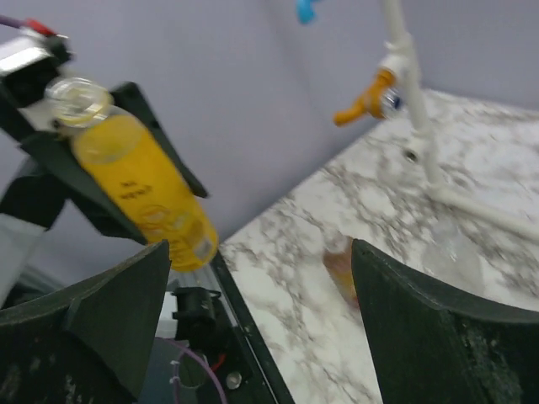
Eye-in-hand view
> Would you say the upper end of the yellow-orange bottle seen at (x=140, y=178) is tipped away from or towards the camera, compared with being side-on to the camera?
Towards.
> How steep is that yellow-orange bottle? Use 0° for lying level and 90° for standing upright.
75 degrees.
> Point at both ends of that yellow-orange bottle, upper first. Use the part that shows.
(x=56, y=80) and (x=209, y=260)
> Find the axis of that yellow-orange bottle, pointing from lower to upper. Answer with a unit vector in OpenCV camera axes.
x=-0.26, y=-0.60, z=-0.76
